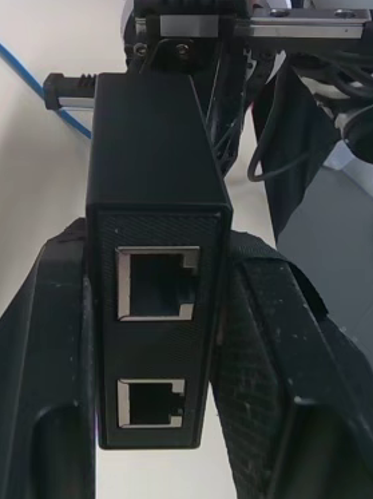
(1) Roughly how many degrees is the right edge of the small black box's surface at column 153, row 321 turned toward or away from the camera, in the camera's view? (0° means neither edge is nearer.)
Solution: Away by 1 degree
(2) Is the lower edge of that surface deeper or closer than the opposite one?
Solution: Deeper
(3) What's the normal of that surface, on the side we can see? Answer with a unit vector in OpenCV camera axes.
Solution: x=0.07, y=0.49, z=-0.87
